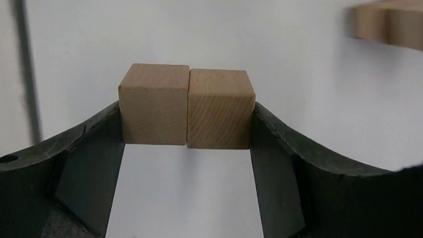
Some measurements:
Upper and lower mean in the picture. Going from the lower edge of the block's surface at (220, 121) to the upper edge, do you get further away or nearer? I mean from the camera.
Nearer.
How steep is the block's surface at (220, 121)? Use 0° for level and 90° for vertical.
7°.
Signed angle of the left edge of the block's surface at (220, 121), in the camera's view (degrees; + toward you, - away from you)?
4
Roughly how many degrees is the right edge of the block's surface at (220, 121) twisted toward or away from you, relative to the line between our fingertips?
0°.
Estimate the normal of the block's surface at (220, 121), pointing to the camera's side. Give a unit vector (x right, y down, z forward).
[0.03, 0.50, -0.87]
